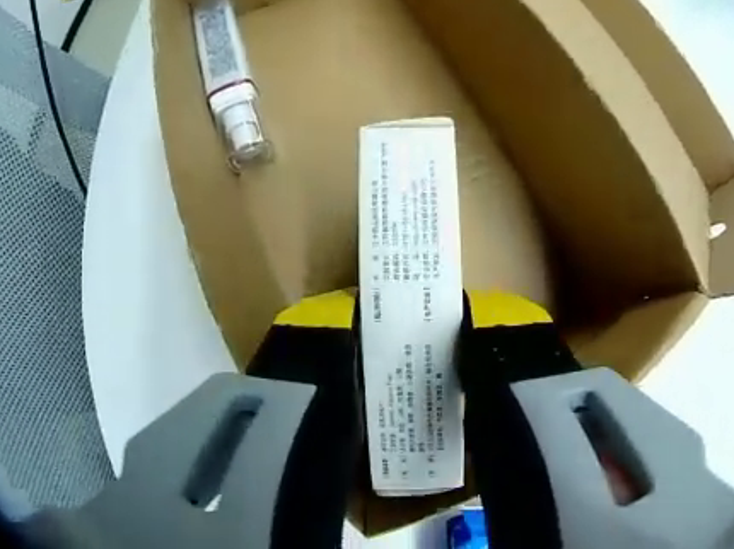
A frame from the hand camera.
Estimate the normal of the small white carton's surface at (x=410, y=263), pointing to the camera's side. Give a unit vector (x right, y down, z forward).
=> (-0.07, 0.06, -1.00)
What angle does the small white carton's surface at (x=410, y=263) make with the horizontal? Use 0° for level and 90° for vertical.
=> 6 deg
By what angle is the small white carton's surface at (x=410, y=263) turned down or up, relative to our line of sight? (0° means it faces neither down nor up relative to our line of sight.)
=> Down by 2 deg
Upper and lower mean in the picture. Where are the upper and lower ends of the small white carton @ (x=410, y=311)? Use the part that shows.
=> (x=406, y=118) and (x=416, y=497)
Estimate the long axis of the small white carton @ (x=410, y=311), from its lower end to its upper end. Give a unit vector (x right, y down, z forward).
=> (-0.01, -1.00, -0.04)
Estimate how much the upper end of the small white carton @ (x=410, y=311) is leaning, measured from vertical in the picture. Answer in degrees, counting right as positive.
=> -2
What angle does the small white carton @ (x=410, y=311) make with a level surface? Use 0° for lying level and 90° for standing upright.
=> 4 deg
